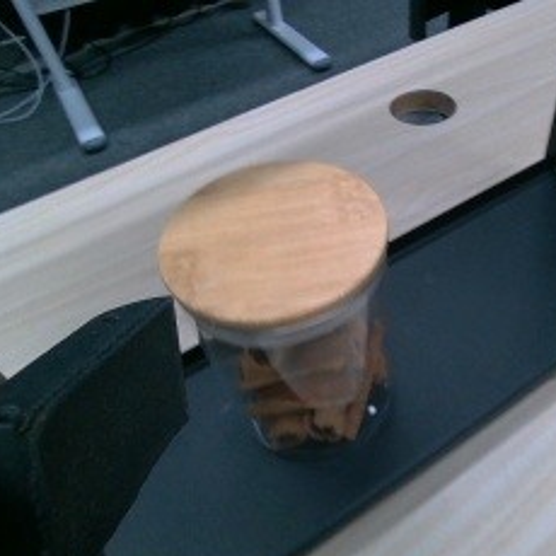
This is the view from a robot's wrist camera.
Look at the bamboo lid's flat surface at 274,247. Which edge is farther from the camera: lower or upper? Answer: the upper edge
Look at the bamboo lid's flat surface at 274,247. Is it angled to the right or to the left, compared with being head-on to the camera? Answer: left
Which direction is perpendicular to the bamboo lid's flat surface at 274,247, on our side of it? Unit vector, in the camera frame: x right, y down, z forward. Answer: x=-0.20, y=-0.65, z=-0.74
